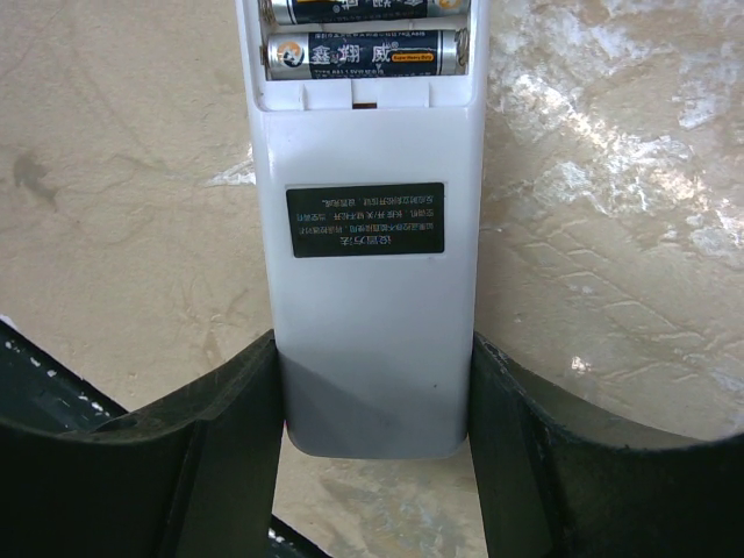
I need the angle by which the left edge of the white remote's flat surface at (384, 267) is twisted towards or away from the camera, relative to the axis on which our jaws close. 2 deg away
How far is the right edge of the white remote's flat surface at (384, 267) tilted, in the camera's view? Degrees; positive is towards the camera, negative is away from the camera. 2
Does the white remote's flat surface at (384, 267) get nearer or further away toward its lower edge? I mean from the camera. further away
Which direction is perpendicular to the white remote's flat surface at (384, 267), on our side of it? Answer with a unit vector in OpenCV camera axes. (-0.06, 0.33, -0.94)
